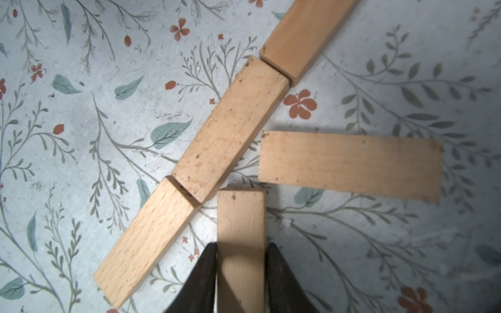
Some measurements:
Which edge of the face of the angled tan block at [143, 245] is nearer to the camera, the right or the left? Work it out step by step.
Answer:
Normal (right, down, forward): [-0.15, -0.03, -0.99]
Result: the right edge
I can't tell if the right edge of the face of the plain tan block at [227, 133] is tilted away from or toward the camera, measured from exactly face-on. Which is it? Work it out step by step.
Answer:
Normal (right, down, forward): [-0.15, -0.03, -0.99]
Result: toward the camera
